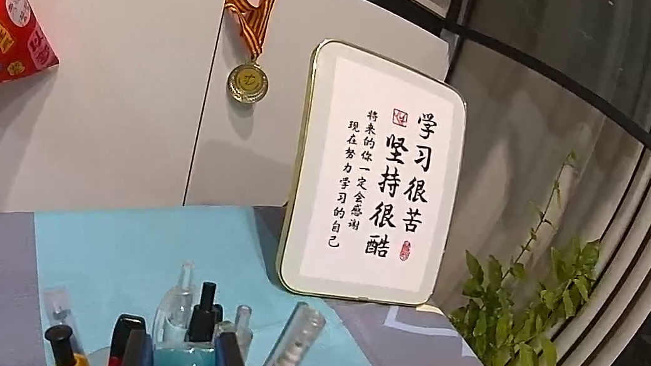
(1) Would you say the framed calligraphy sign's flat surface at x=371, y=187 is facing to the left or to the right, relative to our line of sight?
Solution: right
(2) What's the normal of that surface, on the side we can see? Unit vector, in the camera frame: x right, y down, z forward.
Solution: [0.41, 0.06, -0.91]
